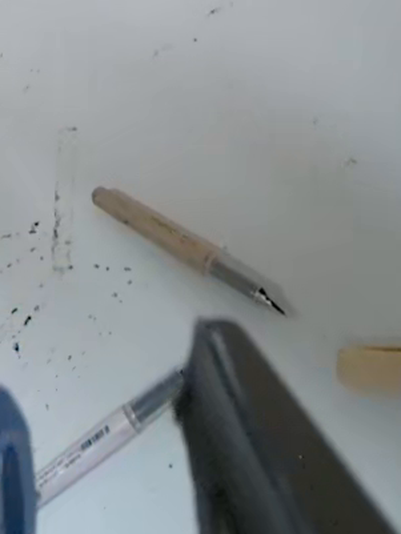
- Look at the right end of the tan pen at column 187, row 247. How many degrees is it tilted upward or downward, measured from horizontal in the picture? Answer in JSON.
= {"direction": "down", "degrees": 31}
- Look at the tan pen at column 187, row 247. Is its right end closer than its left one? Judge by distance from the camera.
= Yes
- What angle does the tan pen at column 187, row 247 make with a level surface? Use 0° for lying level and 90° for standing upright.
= 0°
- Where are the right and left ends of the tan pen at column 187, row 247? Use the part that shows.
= column 290, row 309 and column 93, row 190
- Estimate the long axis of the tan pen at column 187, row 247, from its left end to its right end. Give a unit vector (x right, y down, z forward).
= [0.74, 0.39, -0.55]
